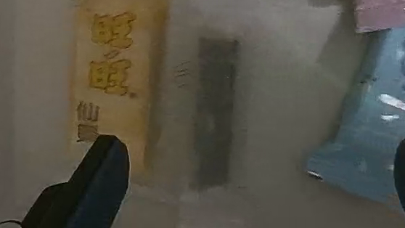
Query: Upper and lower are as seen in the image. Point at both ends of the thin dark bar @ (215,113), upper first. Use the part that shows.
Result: (223,34) and (209,191)
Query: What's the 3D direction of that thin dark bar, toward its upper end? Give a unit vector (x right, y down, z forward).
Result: x=0.09, y=-0.98, z=-0.17
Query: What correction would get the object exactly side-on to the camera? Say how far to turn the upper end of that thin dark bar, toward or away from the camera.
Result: Turn it away from the camera by 10°.
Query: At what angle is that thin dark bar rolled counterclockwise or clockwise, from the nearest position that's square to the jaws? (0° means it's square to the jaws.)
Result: Clockwise by 5°.
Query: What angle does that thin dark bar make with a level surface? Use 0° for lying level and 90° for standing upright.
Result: 1°.
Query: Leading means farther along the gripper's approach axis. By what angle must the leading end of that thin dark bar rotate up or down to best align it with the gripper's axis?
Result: Turn it down by 73°.
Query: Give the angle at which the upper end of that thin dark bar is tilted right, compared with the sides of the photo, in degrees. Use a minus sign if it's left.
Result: 5
